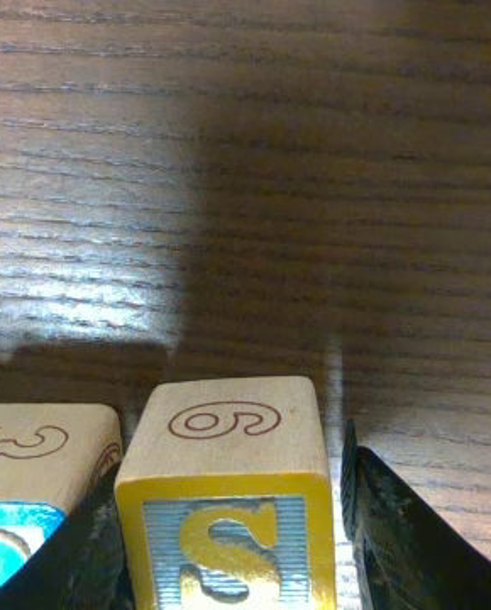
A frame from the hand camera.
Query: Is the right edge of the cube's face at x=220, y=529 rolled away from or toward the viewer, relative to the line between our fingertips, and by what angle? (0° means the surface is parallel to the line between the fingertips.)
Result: 1 deg toward the viewer
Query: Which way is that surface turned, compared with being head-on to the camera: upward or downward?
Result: downward
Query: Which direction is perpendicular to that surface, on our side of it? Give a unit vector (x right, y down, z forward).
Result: x=0.01, y=0.23, z=-0.97
